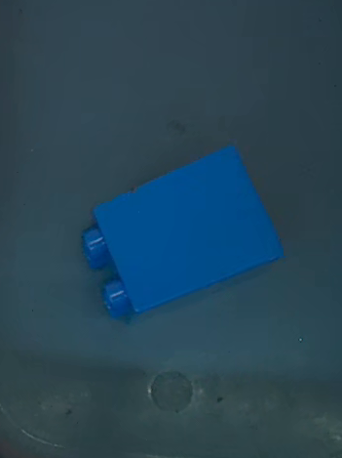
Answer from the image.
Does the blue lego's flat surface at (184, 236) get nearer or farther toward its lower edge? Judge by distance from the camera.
Nearer
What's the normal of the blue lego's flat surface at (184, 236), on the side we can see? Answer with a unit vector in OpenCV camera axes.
[0.09, -0.22, -0.97]
